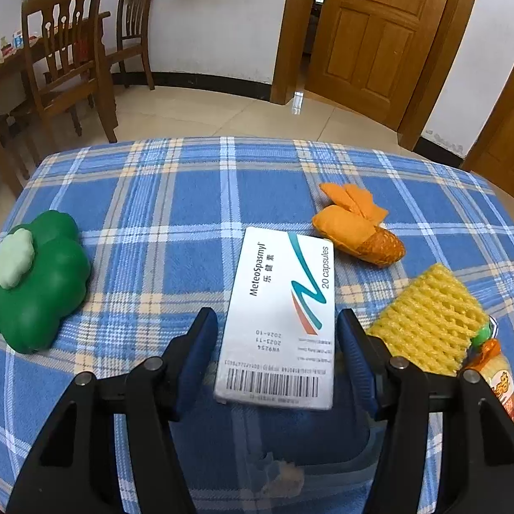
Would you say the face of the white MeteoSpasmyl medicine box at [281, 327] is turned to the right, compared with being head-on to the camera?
Yes.
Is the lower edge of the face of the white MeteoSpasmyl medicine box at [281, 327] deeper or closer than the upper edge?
Closer.
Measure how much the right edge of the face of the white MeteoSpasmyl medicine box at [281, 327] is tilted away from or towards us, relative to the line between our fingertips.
Away by 8 deg.
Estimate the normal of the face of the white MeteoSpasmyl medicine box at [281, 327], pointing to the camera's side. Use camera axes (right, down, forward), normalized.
[0.08, -0.55, -0.83]
